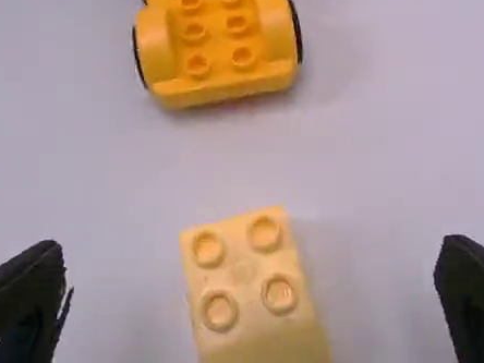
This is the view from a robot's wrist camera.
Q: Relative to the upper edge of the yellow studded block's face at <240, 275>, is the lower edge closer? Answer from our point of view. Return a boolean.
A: true
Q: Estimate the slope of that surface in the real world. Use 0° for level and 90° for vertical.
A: 4°
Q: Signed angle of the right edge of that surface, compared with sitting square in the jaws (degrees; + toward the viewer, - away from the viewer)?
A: 0
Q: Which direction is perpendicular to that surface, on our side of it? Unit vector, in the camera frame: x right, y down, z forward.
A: [-0.03, -0.40, -0.91]
